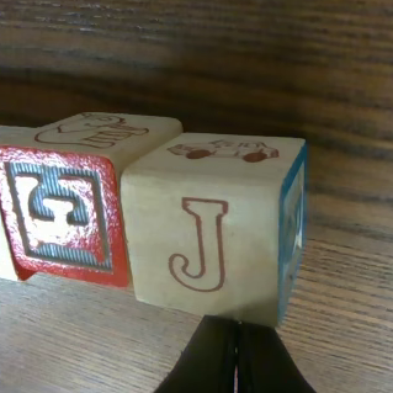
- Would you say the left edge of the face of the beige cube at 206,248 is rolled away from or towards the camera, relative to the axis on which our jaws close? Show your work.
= Normal (right, down, forward): [-0.35, 0.40, -0.85]
Line between the fingertips: [1.00, 0.01, -0.10]
Result: away from the camera
